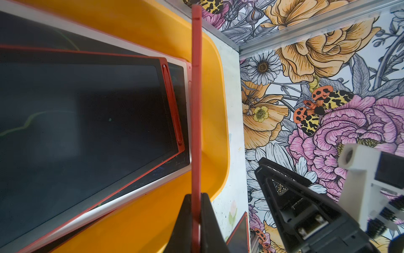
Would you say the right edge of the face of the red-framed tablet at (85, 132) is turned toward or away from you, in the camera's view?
away from me

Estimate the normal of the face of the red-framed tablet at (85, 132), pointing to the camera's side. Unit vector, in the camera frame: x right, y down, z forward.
[0.77, -0.03, -0.64]

